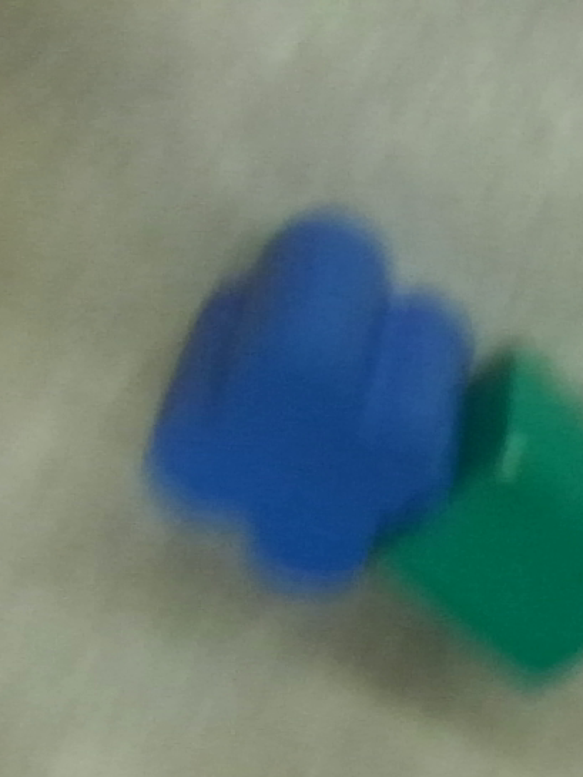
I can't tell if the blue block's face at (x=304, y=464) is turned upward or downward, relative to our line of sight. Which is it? downward
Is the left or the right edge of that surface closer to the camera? the right edge
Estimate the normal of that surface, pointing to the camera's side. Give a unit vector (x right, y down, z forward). x=-0.14, y=0.53, z=-0.83
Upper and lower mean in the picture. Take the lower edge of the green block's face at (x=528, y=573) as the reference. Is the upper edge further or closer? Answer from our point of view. closer
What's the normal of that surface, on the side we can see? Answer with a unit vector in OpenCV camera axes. x=-0.15, y=0.61, z=-0.78
